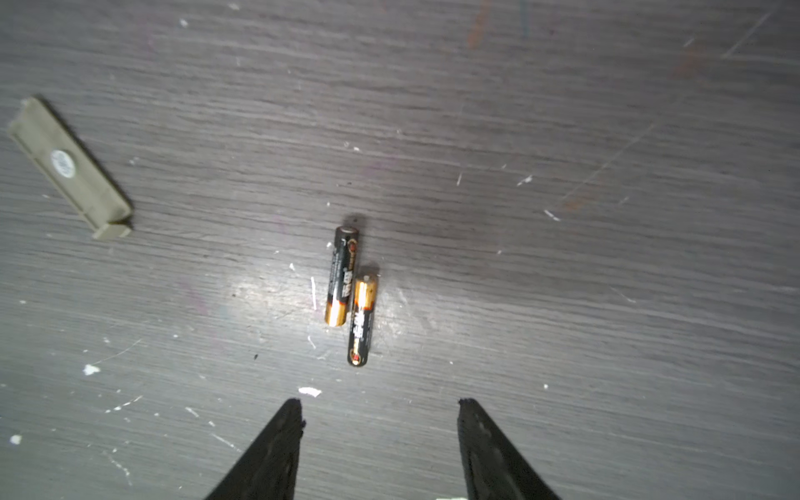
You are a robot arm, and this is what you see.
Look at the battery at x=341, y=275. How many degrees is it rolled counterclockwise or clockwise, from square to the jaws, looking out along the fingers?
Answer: clockwise by 11 deg
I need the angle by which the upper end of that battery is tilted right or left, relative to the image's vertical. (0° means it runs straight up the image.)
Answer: right by 8 deg
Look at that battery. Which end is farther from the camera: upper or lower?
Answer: the lower end
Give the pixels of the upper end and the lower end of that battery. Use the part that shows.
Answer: x=348, y=227 and x=334, y=326
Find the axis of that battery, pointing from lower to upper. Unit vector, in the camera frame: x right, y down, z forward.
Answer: (0.21, -0.93, -0.30)
